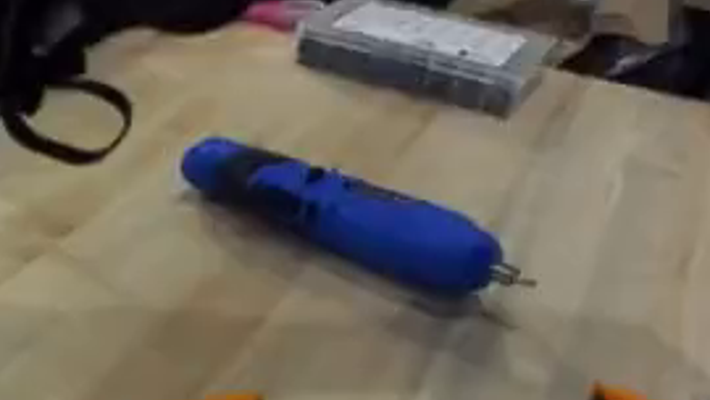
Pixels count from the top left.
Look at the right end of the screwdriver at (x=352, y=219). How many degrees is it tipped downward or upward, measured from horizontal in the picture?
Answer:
Downward by 22°.
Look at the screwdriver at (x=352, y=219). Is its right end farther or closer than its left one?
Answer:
Closer.
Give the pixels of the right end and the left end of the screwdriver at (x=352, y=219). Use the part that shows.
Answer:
(x=529, y=289) and (x=184, y=153)
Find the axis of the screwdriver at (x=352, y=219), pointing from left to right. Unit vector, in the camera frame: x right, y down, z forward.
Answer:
[0.86, 0.35, -0.37]
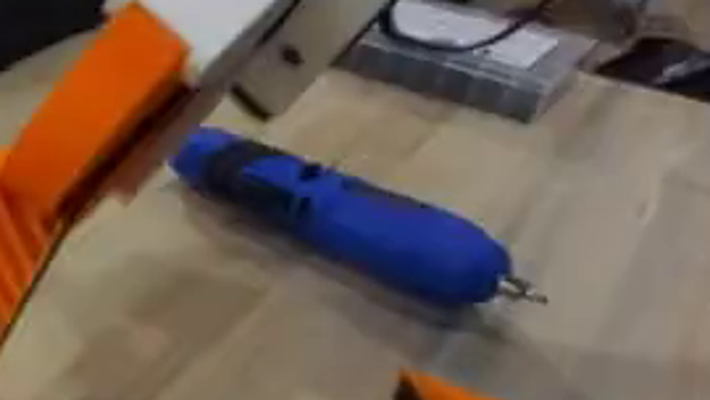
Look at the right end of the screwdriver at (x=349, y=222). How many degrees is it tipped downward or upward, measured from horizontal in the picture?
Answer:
Downward by 24°.
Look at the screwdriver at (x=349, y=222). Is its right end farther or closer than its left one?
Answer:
Closer.
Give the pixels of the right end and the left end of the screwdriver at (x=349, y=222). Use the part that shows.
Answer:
(x=542, y=306) and (x=177, y=147)
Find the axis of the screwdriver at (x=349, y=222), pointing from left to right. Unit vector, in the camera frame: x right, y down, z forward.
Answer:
[0.84, 0.40, -0.36]
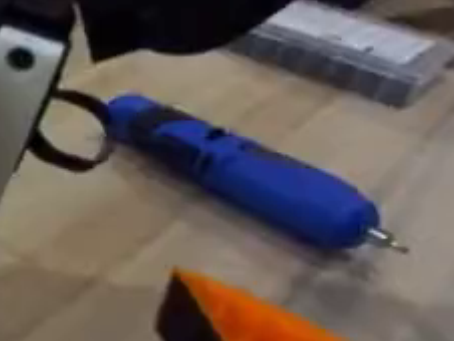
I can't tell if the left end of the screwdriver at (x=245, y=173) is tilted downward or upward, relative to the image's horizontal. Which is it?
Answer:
Upward.
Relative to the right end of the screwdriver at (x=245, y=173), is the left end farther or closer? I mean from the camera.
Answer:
Farther.
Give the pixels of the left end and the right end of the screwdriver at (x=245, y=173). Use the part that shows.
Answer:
(x=109, y=103) and (x=404, y=254)
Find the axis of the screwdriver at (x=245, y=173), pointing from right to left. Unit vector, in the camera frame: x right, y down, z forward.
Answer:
[-0.80, -0.48, 0.36]
